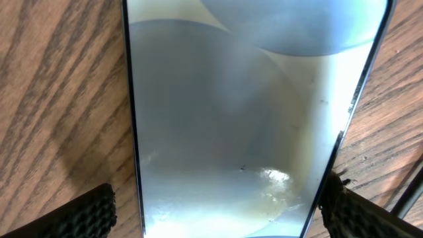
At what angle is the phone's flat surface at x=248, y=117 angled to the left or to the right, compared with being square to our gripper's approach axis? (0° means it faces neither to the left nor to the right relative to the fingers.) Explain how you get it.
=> Normal (right, down, forward): [-0.06, 0.41, -0.91]
Fingers: [0.01, -0.44, 0.90]
Result: 3° left
